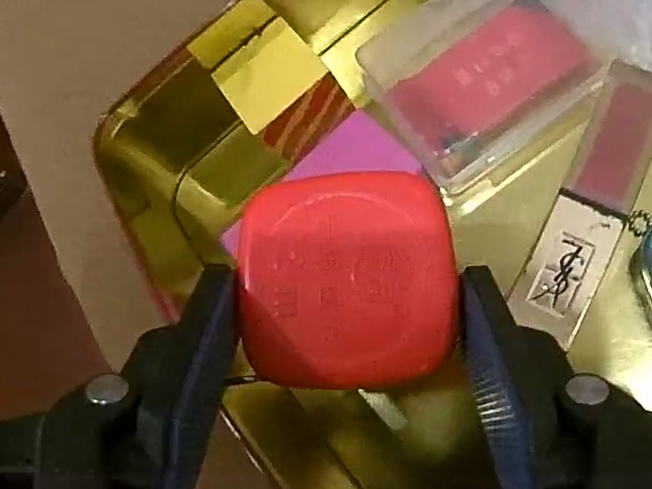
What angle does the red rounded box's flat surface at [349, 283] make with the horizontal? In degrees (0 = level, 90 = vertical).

18°

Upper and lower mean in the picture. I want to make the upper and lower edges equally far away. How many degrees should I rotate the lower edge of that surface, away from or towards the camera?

turn it 6° away from the camera

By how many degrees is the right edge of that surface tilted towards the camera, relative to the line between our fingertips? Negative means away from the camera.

1

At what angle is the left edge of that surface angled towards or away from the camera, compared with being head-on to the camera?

2° away from the camera

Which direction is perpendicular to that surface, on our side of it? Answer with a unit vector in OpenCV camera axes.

x=-0.08, y=-0.18, z=-0.98

